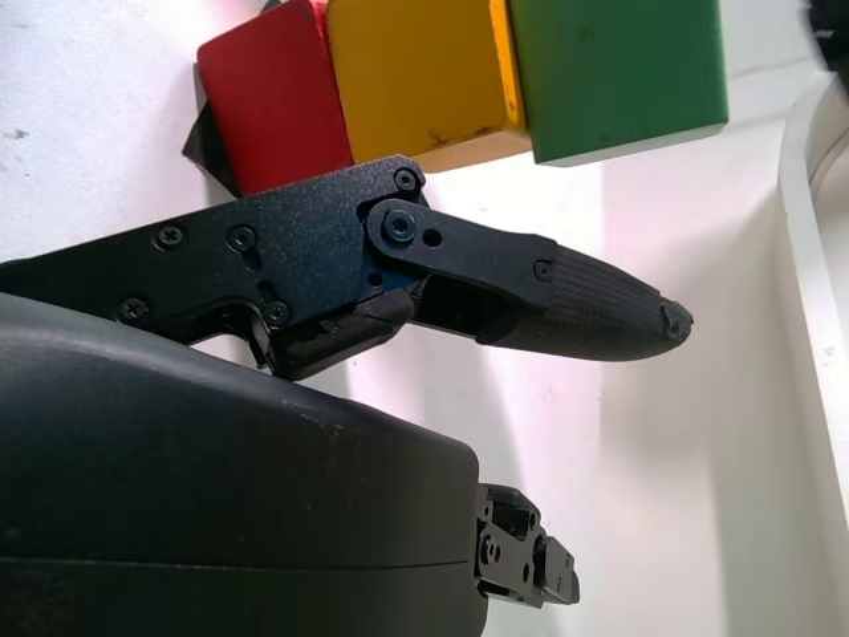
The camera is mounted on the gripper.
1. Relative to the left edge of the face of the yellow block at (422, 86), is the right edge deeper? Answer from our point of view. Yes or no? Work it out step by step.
Normal (right, down, forward): x=-0.43, y=0.22, z=-0.88
Result: No.
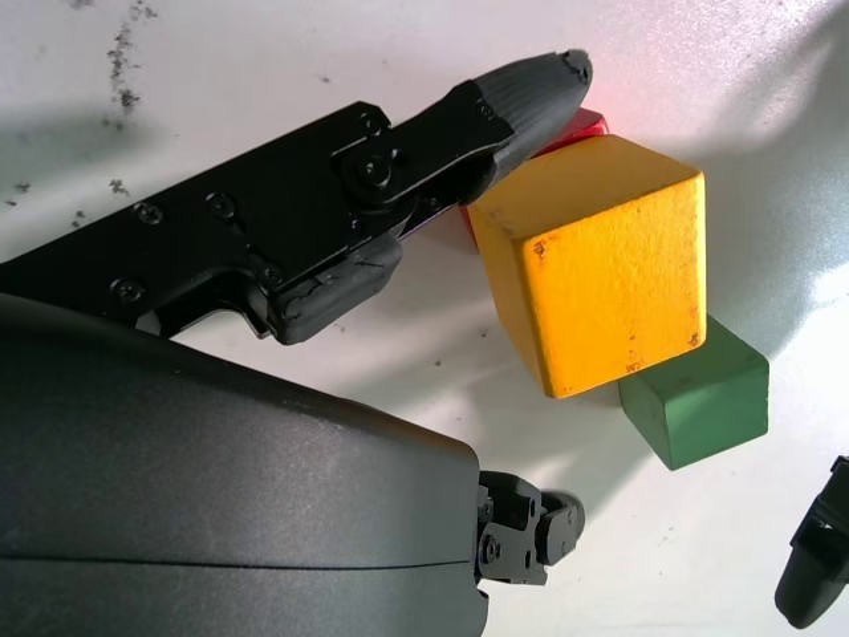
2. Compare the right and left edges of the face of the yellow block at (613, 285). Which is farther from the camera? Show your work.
Normal (right, down, forward): x=0.17, y=0.46, z=-0.87
Result: Right.
